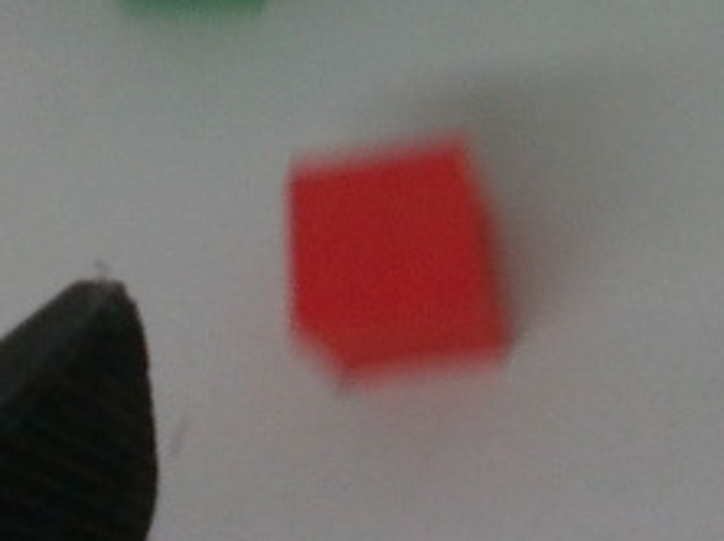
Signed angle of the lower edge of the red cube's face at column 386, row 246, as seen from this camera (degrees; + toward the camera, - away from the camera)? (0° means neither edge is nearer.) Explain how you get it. Normal (right, down, forward): (-0.22, -0.38, -0.90)
Result: 24
